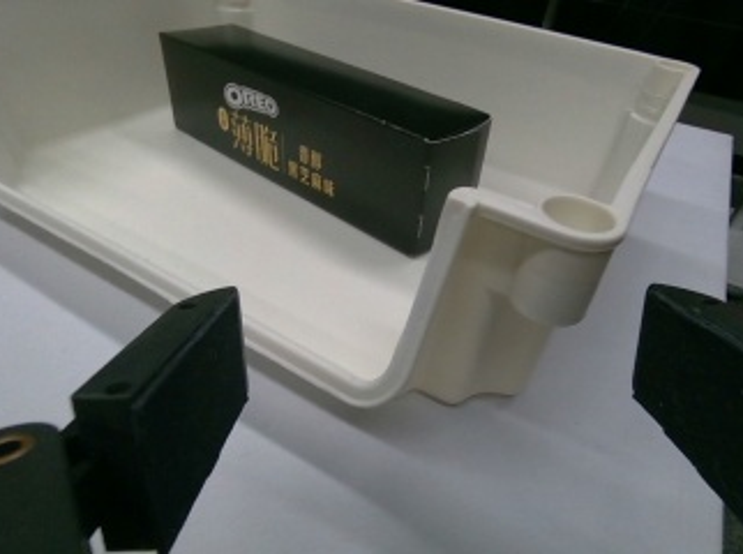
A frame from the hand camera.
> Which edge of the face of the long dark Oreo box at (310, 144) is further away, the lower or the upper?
the lower edge
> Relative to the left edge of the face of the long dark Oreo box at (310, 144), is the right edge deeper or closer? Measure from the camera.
closer
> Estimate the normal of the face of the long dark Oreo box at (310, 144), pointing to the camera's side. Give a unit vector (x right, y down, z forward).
x=-0.65, y=0.43, z=-0.63
